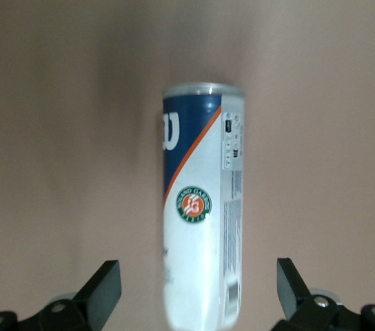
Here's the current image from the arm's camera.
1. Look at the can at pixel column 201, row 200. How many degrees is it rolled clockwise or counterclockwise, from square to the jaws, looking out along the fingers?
0°.
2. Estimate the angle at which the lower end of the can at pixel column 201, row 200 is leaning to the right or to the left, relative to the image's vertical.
To the right by 1°.
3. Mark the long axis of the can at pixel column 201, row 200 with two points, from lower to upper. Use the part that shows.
column 203, row 330 and column 200, row 82
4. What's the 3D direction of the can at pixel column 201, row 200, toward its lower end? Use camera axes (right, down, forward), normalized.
x=0.01, y=1.00, z=0.02
